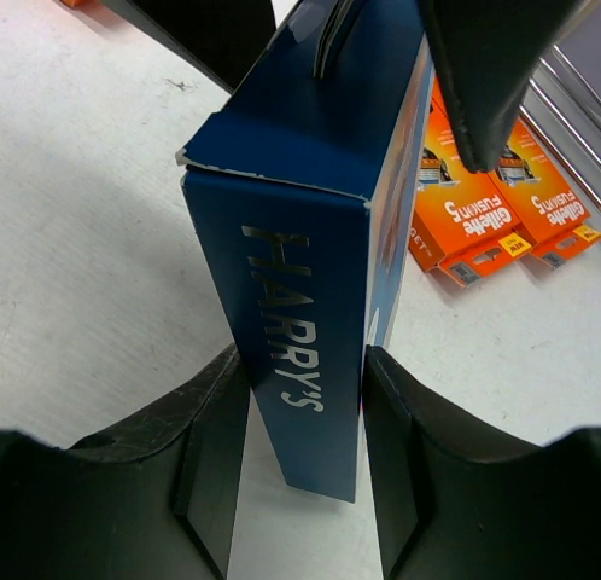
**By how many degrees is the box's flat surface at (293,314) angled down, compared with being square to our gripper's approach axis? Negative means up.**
4

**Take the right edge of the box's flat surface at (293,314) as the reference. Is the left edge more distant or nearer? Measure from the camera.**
More distant.

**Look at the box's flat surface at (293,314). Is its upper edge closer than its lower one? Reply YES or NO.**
YES

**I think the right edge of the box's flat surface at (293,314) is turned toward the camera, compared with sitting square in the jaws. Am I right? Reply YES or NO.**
YES

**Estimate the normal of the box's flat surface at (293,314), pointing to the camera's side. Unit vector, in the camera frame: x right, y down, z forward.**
(-0.25, 0.78, -0.57)

